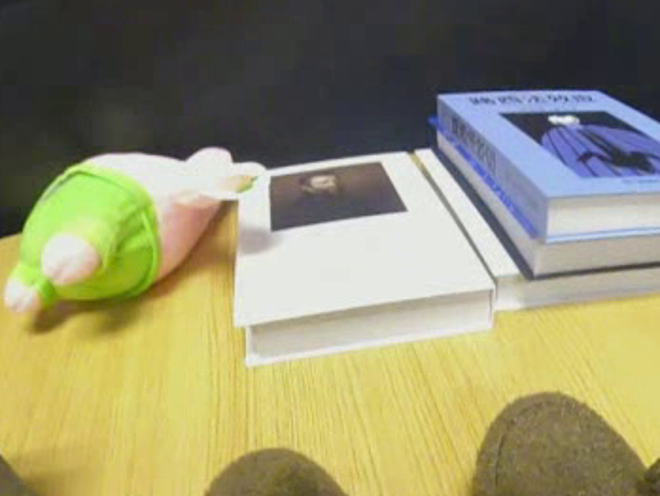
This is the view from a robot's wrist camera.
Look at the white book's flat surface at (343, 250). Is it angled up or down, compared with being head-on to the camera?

Up.

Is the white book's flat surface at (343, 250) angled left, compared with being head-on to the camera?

Yes.

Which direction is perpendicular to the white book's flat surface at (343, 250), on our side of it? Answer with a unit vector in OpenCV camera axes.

x=-0.11, y=-0.86, z=-0.50

